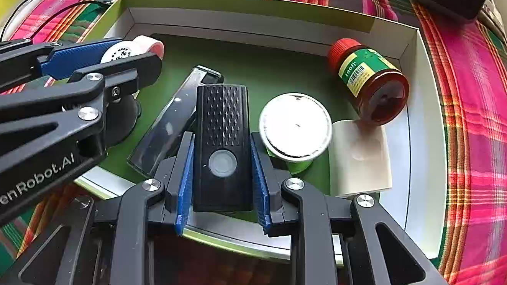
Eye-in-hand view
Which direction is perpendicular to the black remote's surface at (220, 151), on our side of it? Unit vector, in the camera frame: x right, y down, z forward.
x=0.07, y=-0.30, z=-0.95
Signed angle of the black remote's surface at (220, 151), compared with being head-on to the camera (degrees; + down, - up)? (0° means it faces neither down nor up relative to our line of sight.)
-15
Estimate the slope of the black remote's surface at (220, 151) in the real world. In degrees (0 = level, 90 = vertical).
5 degrees
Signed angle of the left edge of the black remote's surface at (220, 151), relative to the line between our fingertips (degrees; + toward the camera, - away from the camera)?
-3
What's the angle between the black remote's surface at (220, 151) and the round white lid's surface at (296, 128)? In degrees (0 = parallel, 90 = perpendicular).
4 degrees
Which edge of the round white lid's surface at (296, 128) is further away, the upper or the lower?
the upper edge
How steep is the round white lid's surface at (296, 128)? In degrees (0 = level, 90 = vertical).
2 degrees
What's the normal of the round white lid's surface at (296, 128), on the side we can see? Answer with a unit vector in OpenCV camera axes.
x=0.05, y=-0.35, z=-0.93
